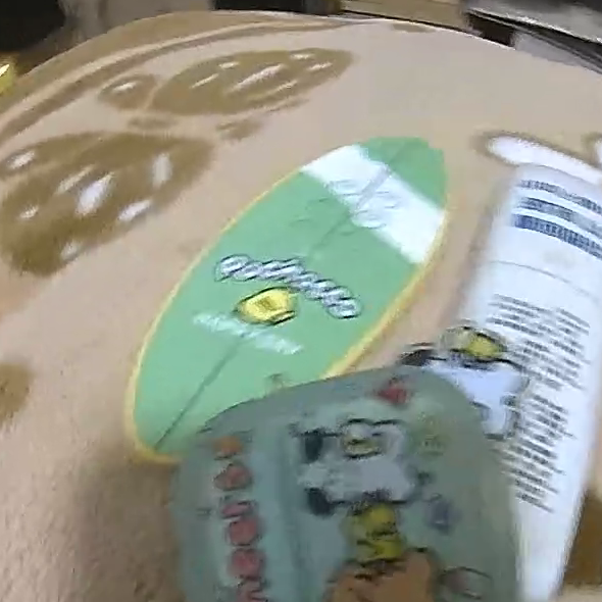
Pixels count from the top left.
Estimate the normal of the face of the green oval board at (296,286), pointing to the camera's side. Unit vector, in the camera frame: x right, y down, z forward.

x=-0.04, y=-0.72, z=-0.69

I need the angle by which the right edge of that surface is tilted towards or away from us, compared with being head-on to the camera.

Towards by 4°

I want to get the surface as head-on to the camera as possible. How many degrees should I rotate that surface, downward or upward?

Turn it down by 47°

